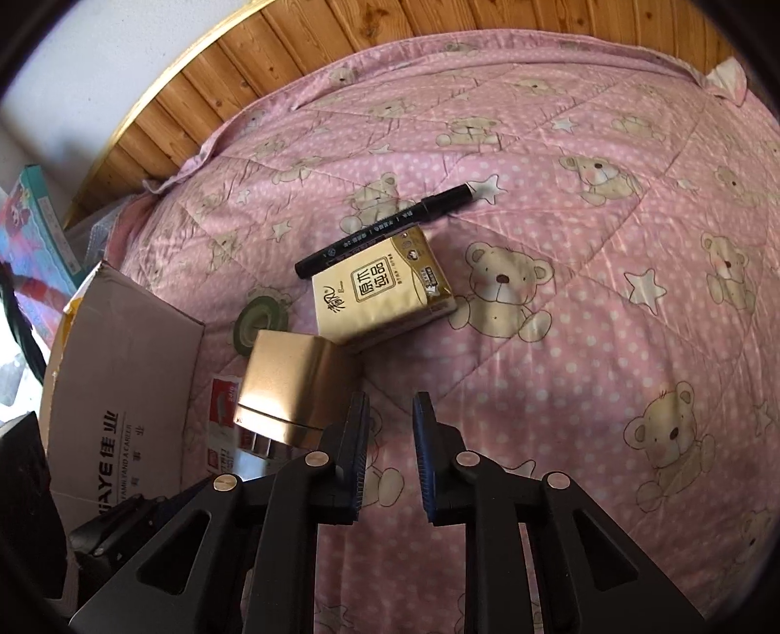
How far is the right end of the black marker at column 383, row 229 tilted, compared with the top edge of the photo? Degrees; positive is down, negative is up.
-26

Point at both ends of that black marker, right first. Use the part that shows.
column 472, row 190 and column 296, row 274

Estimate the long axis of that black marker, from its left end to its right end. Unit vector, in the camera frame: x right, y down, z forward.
x=0.90, y=-0.40, z=-0.17

